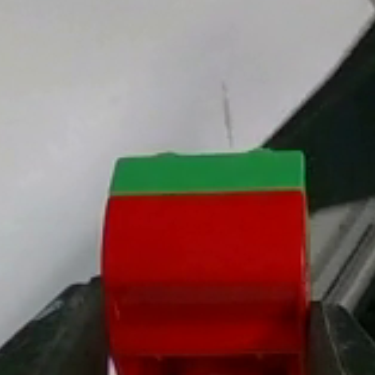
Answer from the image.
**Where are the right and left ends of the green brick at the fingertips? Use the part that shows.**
[304, 169] and [110, 178]

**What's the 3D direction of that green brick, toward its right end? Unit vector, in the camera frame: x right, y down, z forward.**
(0.99, -0.05, -0.12)

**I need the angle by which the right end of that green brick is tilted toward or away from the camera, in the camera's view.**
6 deg toward.

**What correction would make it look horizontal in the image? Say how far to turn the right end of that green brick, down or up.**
Turn it 3 deg down.

